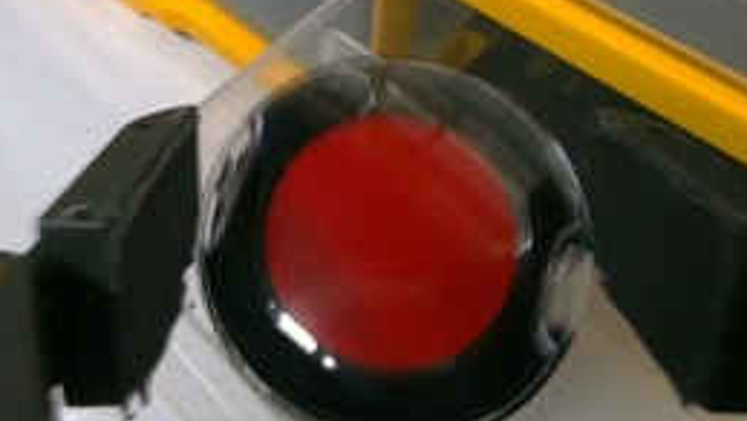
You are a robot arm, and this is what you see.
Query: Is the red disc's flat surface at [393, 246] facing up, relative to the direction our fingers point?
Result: Yes
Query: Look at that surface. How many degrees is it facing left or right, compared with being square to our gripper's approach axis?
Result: 6° left
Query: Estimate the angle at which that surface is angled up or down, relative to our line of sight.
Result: 9° up
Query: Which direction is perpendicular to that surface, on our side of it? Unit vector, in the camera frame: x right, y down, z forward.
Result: x=-0.01, y=-0.20, z=-0.98
